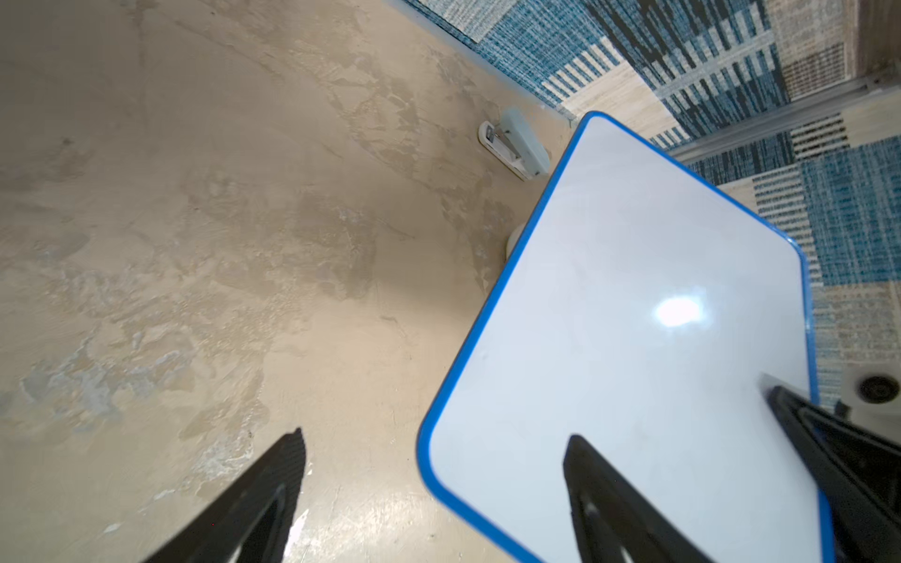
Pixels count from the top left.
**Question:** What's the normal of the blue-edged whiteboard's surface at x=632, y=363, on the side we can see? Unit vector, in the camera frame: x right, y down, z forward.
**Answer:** x=0.32, y=-0.27, z=-0.91

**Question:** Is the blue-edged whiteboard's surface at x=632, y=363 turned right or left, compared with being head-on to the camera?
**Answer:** right

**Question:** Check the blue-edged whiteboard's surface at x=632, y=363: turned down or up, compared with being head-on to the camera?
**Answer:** up

